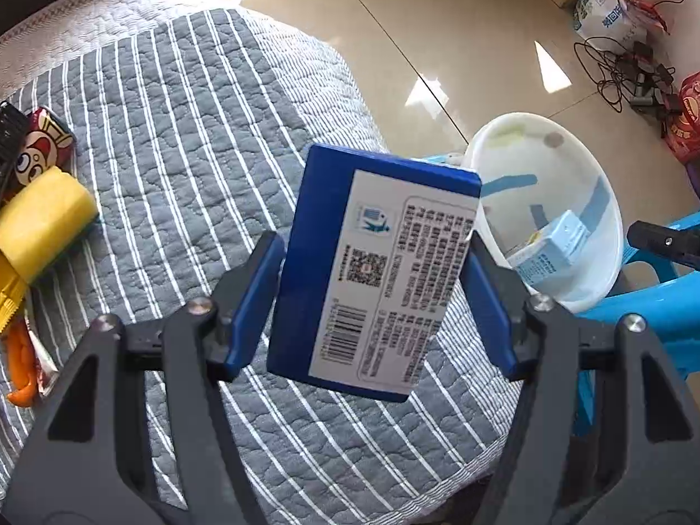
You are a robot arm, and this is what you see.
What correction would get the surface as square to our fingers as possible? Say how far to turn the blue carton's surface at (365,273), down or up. Turn it down by 17 degrees.
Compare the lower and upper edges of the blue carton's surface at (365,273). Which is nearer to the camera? The upper edge.
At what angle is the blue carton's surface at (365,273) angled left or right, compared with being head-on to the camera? Left by 6 degrees.
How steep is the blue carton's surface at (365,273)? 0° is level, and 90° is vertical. 32 degrees.
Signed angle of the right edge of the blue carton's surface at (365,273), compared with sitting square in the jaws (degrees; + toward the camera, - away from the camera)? 6
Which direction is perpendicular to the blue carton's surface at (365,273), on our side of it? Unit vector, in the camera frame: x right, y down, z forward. [-0.15, 0.29, -0.95]
